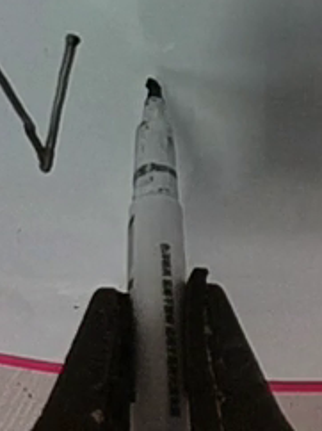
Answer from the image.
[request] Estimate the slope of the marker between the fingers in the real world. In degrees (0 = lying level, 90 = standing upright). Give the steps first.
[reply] Ends: lower (157,430); upper (155,79)
Axis, upper to lower (right, down, forward): (0.01, 0.74, -0.68)
Up: (-0.12, -0.23, -0.97)
Result: 29 degrees.
